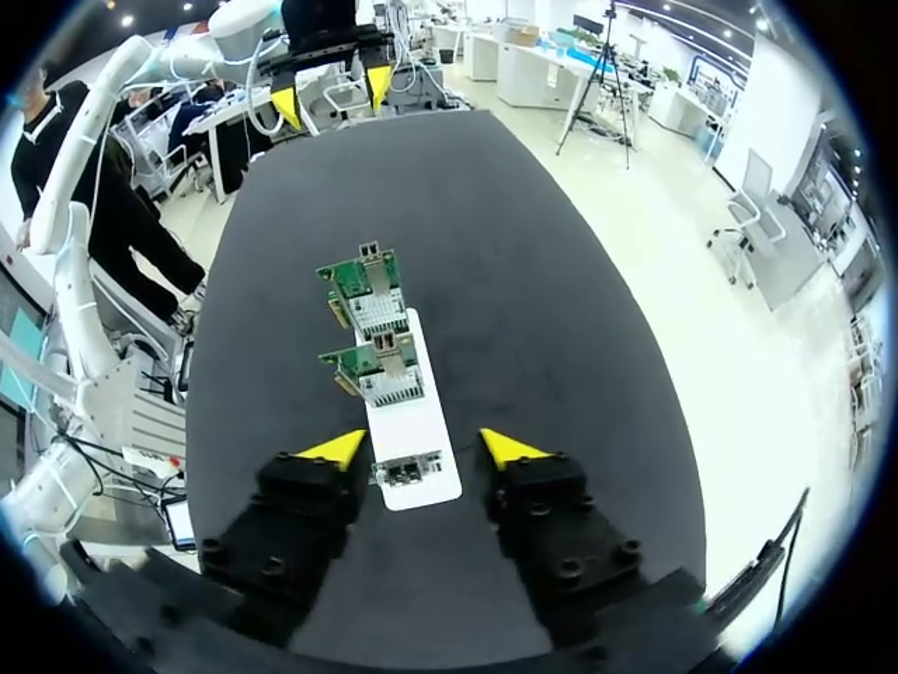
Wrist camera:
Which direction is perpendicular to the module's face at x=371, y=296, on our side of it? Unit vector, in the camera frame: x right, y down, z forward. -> x=0.25, y=0.85, z=-0.47
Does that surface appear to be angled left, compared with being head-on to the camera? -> No
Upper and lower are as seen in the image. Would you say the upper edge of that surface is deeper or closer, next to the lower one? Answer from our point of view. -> Closer
